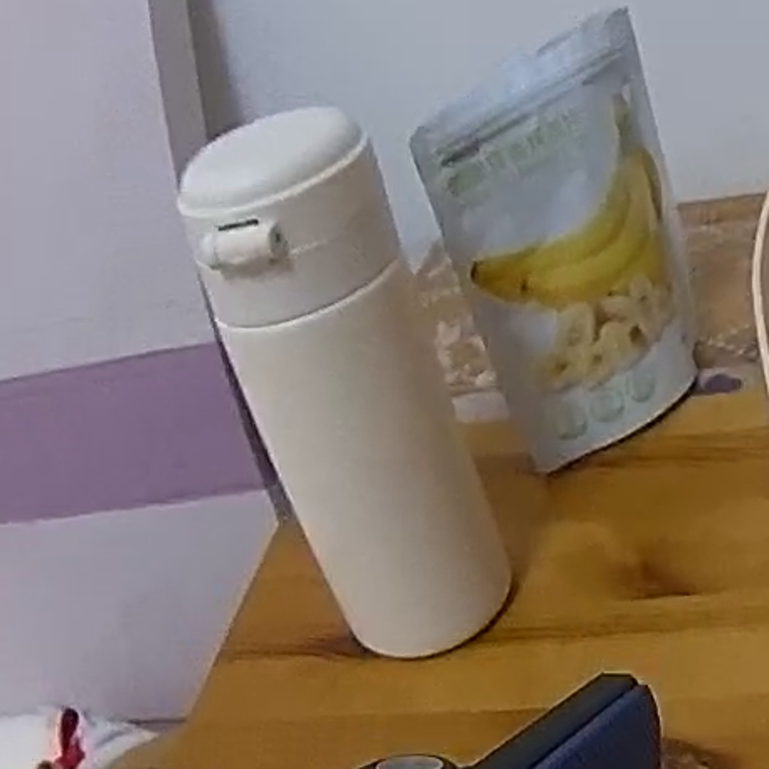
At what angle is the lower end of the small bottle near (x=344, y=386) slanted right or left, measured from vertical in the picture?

Right by 19 degrees

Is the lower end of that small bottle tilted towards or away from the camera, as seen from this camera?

Away

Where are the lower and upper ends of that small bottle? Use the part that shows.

(x=447, y=648) and (x=261, y=119)

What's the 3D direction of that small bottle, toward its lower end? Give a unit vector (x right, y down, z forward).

[0.29, 0.83, 0.47]

